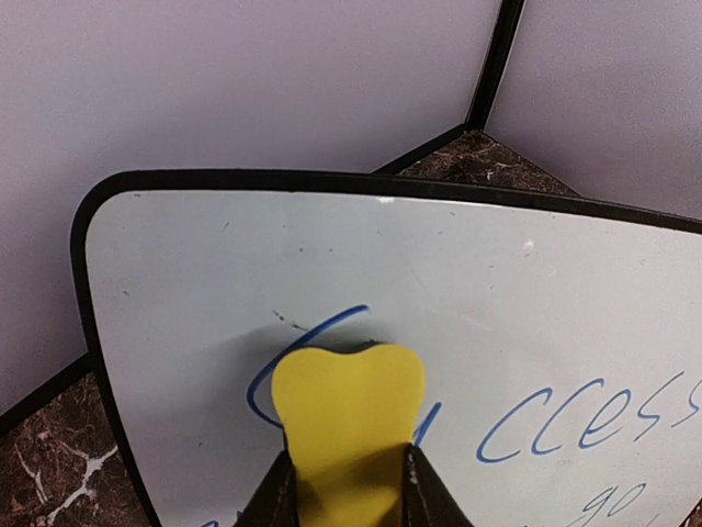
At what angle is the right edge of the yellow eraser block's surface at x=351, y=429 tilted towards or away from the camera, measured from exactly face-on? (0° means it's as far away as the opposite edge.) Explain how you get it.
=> Normal (right, down, forward): x=0.10, y=-0.30, z=-0.95
Result: 6 degrees away
